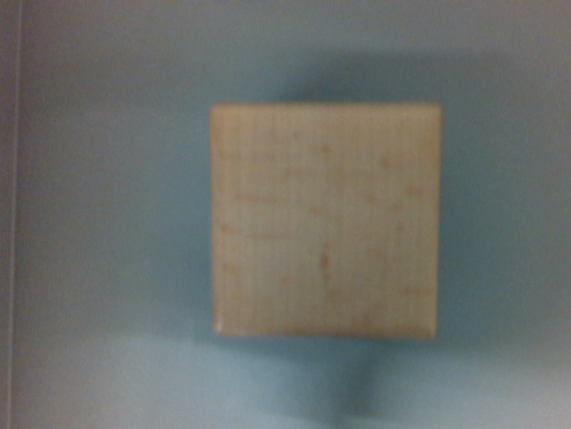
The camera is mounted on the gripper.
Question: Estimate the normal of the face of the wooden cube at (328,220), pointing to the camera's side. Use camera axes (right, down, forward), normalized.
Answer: (-0.10, 0.01, -1.00)

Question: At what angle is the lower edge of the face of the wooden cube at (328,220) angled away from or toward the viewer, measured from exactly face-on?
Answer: away by 1°

